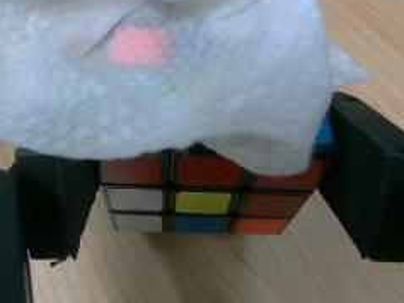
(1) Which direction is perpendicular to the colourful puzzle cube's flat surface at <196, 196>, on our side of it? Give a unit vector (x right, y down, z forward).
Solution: x=0.06, y=0.81, z=-0.58
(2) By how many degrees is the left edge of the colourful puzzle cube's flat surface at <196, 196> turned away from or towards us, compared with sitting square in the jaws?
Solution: 0°
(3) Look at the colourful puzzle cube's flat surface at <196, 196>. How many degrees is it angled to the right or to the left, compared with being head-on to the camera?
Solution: Right by 5°
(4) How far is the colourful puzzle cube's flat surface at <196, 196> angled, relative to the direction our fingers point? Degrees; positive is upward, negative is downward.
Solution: -28
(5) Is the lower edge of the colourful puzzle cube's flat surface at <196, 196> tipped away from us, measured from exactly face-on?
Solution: Yes
